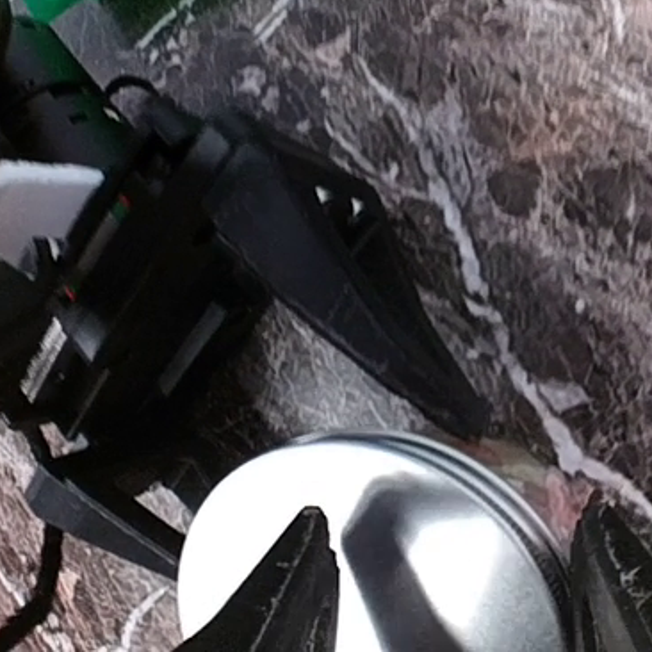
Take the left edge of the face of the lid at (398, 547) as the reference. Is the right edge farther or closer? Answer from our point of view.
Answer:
closer
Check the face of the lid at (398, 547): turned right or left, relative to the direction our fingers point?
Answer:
left
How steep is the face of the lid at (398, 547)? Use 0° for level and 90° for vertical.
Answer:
0 degrees
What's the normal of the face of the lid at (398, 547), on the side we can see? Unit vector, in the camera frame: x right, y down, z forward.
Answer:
[-0.50, -0.09, -0.86]
